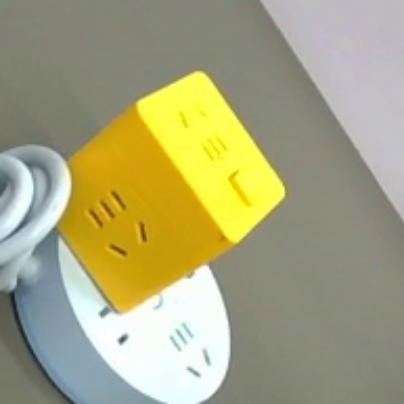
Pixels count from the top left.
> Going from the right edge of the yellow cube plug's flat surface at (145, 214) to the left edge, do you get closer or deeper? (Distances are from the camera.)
deeper
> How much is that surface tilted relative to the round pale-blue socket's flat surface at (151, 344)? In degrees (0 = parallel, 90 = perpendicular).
90 deg
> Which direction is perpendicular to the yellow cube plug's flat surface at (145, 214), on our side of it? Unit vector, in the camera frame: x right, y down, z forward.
x=-0.39, y=0.30, z=-0.87
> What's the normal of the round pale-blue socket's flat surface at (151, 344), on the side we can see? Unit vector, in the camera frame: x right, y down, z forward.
x=0.73, y=-0.47, z=-0.49
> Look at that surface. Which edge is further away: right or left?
right
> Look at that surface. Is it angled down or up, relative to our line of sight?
up
